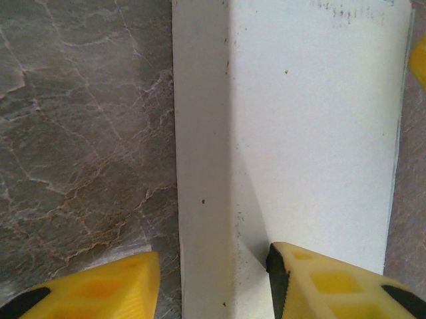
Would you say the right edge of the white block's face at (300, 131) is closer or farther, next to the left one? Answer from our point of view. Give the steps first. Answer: Normal (right, down, forward): x=0.52, y=0.16, z=-0.84
Result: farther
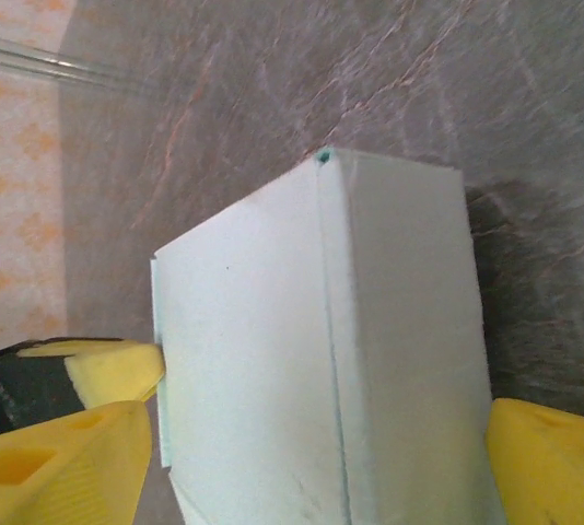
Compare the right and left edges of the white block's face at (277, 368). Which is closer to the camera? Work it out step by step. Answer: Normal (right, down, forward): x=-0.87, y=0.02, z=-0.50
Result: the right edge
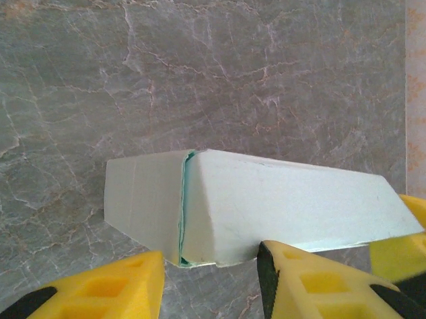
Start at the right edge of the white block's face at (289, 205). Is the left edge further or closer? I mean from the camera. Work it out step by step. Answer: Normal (right, down, forward): x=0.51, y=-0.41, z=-0.76
Result: closer
